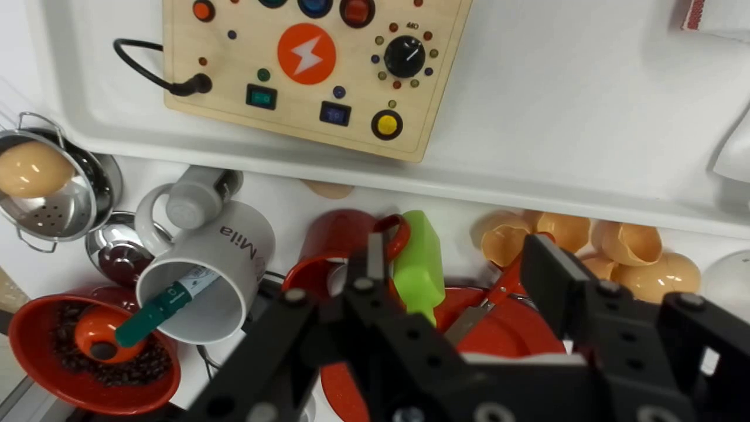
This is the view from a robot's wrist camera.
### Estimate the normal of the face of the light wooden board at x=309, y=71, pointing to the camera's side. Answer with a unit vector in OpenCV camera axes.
(-0.07, 0.49, -0.87)

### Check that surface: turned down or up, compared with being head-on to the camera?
down

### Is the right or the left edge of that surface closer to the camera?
the right edge

